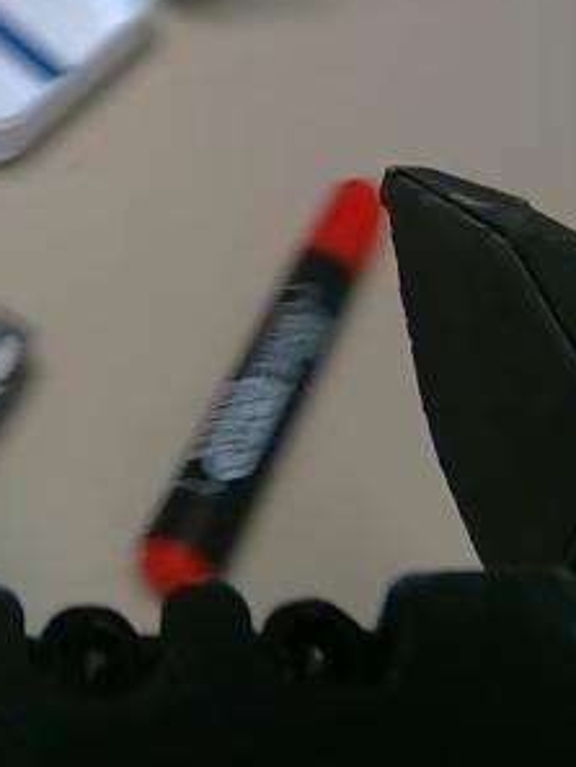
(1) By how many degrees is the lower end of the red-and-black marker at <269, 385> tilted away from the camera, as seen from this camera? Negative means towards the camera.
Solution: -32
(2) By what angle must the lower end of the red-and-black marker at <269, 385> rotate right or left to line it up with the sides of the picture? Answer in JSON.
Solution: {"turn": "right", "degrees": 26}
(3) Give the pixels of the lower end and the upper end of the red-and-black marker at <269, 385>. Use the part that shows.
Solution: <164, 594> and <369, 182>
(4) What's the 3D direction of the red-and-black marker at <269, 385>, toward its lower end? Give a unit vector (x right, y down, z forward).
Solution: (-0.38, 0.77, -0.52)
